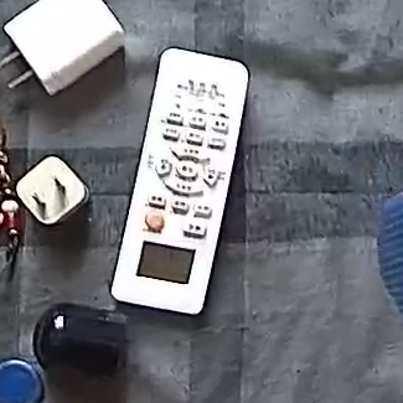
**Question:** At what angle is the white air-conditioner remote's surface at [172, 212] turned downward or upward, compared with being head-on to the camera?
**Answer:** 0 deg

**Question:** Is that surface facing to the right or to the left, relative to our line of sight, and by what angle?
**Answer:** Right by 7 deg

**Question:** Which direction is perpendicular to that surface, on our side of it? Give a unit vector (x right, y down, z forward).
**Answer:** x=0.15, y=-0.01, z=-0.99

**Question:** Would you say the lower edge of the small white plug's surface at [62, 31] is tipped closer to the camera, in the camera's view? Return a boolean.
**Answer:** True

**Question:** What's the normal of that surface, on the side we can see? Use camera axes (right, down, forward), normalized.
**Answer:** x=0.10, y=-0.09, z=-0.99

